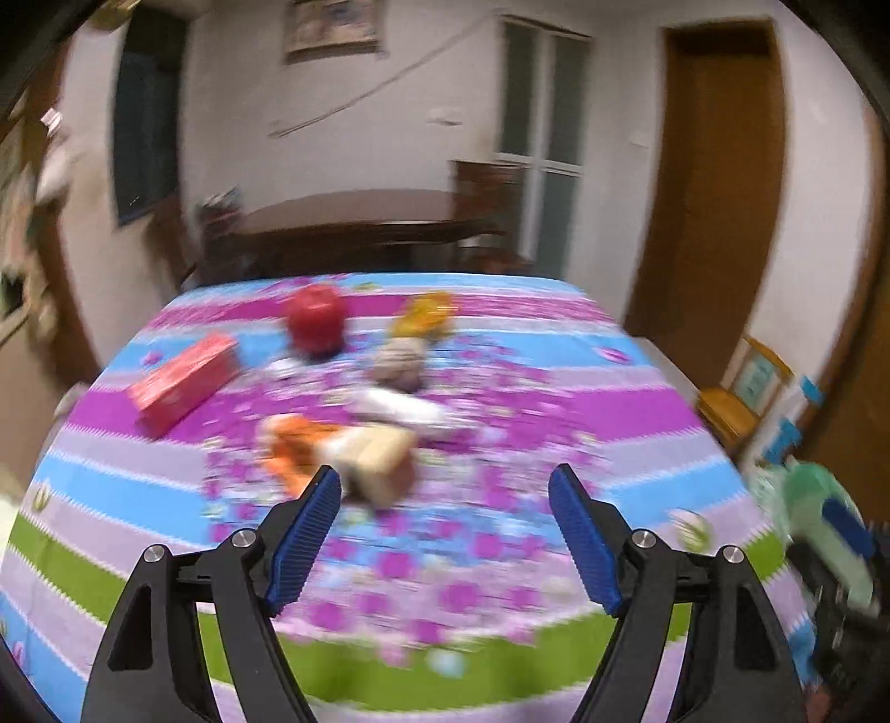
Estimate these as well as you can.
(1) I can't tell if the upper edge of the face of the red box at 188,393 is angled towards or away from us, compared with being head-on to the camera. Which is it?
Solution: Towards us.
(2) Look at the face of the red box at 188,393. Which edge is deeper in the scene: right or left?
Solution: The right edge.
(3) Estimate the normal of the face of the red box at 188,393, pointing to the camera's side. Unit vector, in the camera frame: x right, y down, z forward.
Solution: x=0.90, y=0.23, z=-0.36
